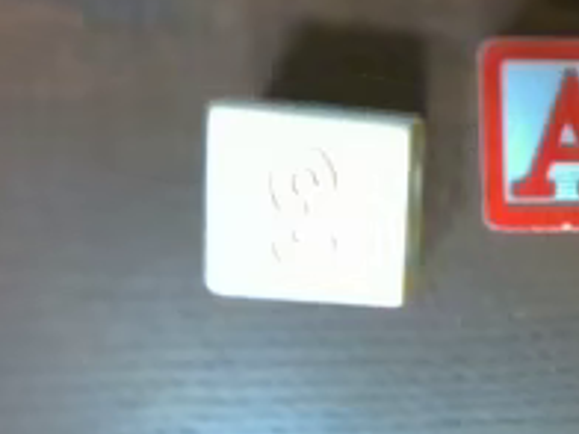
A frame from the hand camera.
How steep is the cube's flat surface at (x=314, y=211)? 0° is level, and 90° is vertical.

2°

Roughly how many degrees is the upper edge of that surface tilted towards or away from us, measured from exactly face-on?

towards us by 7°

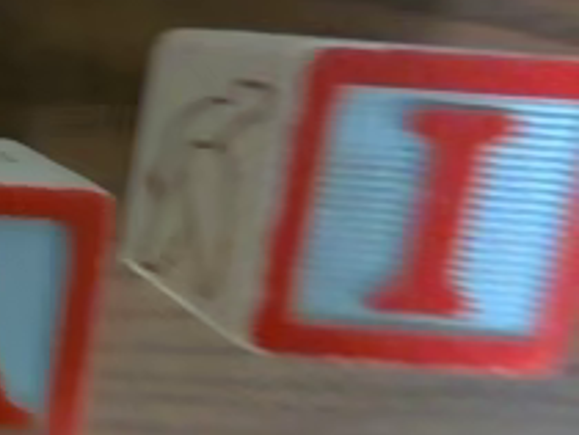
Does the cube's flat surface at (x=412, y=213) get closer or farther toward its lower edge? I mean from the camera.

farther

